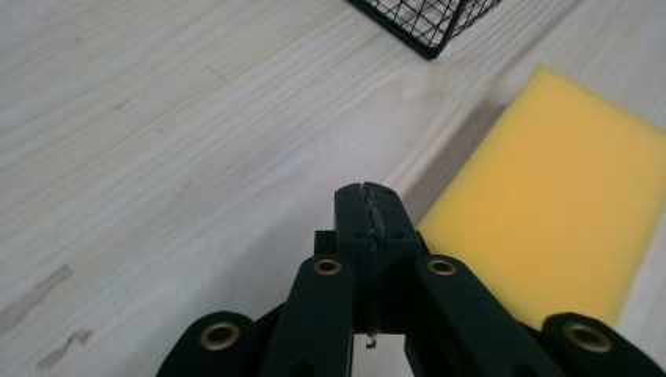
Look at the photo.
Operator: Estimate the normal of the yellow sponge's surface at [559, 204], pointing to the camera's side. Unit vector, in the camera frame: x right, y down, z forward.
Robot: (0.07, -0.42, -0.91)
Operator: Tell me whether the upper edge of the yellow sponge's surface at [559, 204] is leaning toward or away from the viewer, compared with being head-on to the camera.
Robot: away from the viewer
